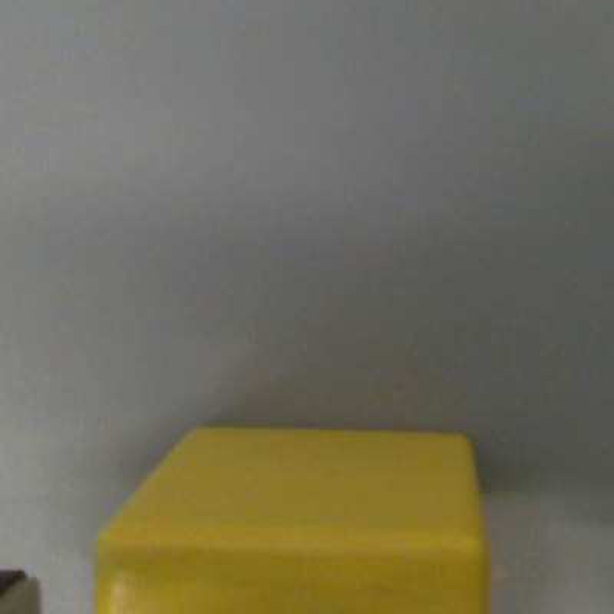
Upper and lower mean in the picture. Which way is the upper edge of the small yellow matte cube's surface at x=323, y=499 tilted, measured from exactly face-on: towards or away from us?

away

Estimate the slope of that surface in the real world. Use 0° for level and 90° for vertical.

90°

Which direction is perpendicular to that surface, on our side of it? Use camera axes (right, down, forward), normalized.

[0.00, -0.98, -0.17]

